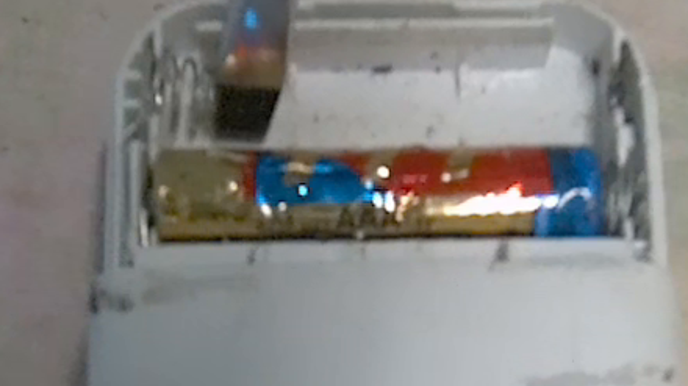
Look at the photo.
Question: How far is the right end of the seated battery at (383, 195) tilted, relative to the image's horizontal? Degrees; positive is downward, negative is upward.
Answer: 0

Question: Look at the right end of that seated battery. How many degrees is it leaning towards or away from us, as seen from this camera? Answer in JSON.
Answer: {"direction": "none", "degrees": 0}

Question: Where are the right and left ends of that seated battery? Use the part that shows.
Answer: (618, 195) and (146, 196)

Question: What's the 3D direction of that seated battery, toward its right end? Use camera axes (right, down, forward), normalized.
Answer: (1.00, -0.01, -0.03)

